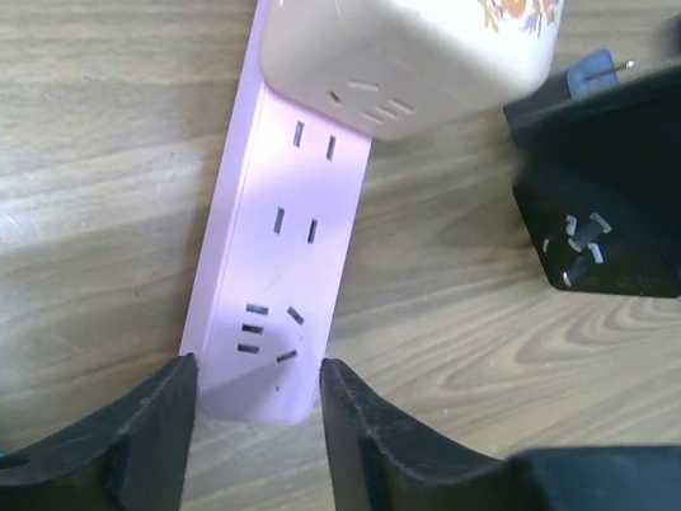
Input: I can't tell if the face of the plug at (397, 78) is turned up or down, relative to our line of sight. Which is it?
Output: Down
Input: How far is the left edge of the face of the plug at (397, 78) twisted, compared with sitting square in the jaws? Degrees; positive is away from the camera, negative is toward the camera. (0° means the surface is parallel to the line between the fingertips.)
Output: 13
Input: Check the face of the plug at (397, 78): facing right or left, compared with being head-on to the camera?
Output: Left
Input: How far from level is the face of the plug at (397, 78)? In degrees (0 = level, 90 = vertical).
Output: 88°
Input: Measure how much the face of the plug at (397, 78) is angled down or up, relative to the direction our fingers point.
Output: Down by 38°
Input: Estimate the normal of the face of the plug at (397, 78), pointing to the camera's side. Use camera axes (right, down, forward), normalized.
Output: (-0.21, 0.97, -0.16)
